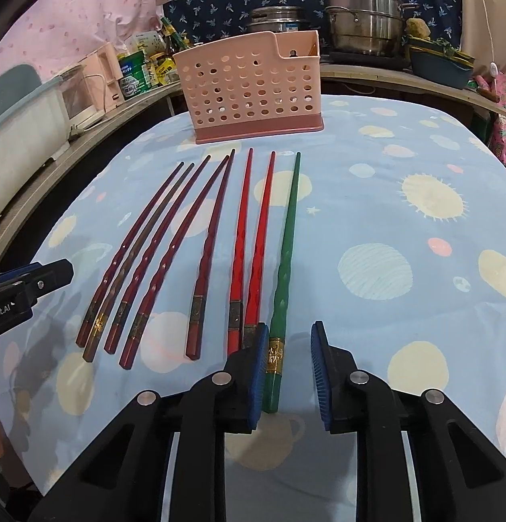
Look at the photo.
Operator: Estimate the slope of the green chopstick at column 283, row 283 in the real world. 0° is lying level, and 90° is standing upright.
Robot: 0°
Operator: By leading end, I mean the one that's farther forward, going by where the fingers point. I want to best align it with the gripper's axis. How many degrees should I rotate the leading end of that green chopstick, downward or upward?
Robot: turn it 39° down
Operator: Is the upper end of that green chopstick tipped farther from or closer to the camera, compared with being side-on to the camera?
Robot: farther
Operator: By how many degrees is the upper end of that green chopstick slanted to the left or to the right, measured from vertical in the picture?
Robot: 6° right
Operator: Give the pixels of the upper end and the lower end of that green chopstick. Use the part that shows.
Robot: column 298, row 152 and column 269, row 413
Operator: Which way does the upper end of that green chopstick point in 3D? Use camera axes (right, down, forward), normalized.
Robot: x=0.17, y=-0.78, z=0.60
